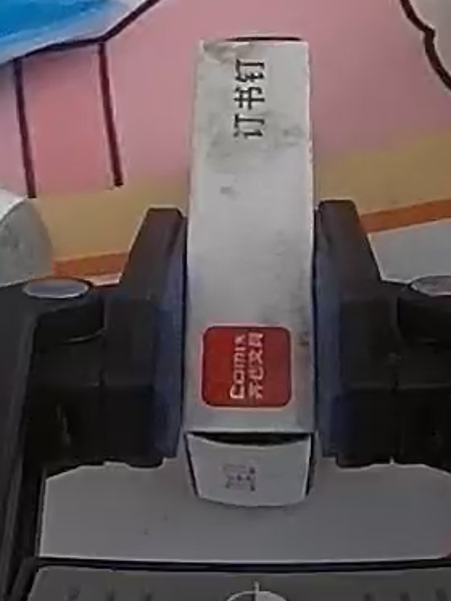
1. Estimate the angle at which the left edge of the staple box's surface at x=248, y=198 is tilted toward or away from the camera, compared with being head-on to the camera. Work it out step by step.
Normal (right, down, forward): x=-0.06, y=-0.47, z=-0.88
Result: 3 degrees away from the camera
